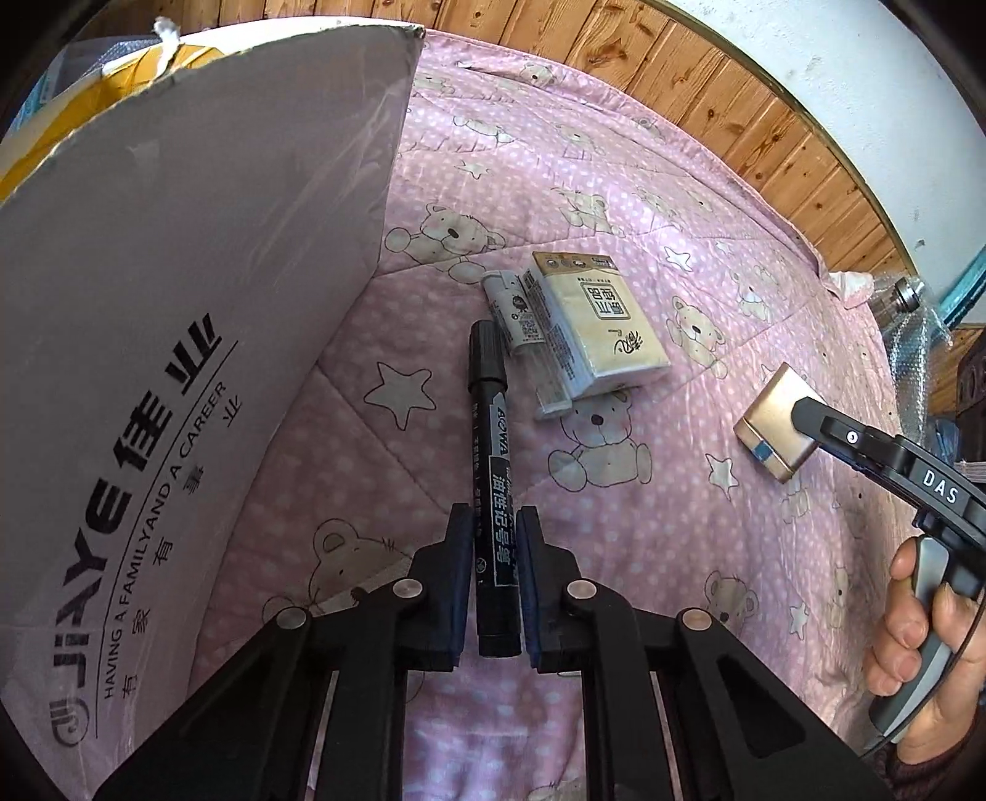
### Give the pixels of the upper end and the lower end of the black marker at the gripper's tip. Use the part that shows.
(484,320) and (501,657)

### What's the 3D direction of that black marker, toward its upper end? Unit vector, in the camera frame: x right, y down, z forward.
(-0.05, -0.79, 0.61)

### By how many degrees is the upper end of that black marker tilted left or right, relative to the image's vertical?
3 degrees left

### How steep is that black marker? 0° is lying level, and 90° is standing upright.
11 degrees

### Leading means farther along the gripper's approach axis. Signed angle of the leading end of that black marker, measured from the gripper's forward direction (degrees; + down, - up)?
-40

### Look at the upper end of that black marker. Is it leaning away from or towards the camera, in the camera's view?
away

